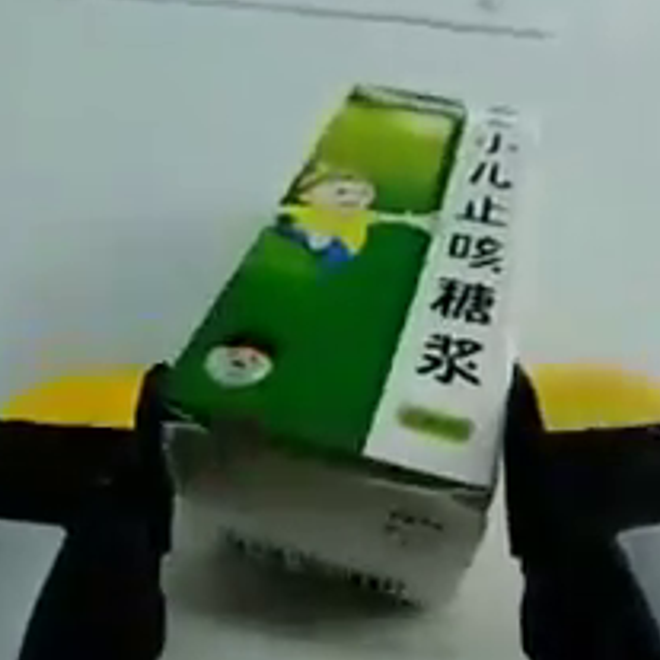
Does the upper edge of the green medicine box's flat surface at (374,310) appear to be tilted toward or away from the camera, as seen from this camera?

Away from the camera.

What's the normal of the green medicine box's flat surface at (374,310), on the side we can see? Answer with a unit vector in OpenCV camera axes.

[0.05, -0.68, -0.73]

